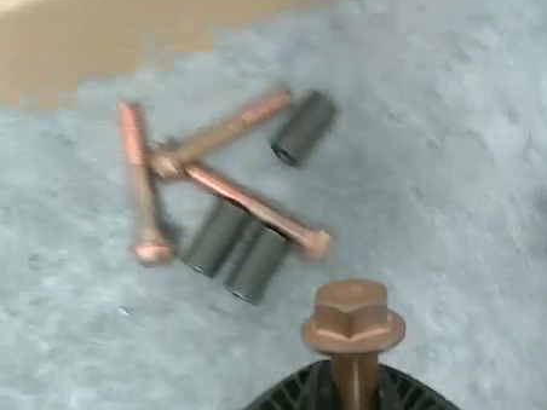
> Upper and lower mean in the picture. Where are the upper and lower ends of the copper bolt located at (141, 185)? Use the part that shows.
(127, 100) and (155, 264)
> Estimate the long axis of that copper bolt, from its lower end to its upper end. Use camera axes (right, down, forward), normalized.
x=-0.17, y=-0.93, z=0.31
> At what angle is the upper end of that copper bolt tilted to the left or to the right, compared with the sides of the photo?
Left by 10 deg.
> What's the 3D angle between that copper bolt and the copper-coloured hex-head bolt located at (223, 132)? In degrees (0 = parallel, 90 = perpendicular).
64 deg.
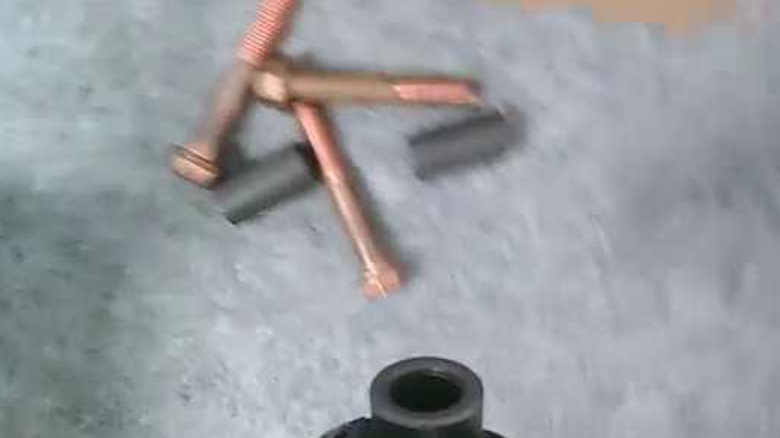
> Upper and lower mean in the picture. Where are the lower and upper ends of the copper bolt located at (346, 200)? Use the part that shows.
(385, 294) and (303, 98)
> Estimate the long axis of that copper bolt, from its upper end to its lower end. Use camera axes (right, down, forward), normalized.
x=0.37, y=0.92, z=-0.14
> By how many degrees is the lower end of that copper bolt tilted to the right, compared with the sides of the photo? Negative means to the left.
23
